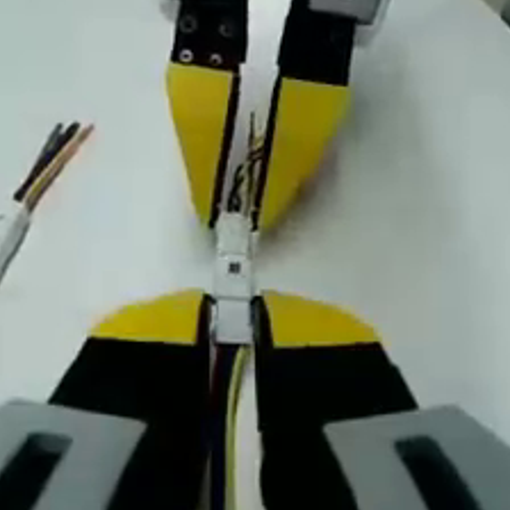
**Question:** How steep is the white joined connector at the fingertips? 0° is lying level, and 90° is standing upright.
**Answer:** 1 deg

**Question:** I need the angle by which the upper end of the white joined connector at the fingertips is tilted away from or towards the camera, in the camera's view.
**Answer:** 35 deg away from the camera

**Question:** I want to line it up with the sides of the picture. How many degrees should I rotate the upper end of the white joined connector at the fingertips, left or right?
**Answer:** turn it 1 deg left

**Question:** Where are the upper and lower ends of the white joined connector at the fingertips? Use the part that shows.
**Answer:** (235, 212) and (232, 344)

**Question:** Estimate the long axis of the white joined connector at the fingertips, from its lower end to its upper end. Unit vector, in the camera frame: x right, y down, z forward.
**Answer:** x=-0.01, y=-0.80, z=0.60

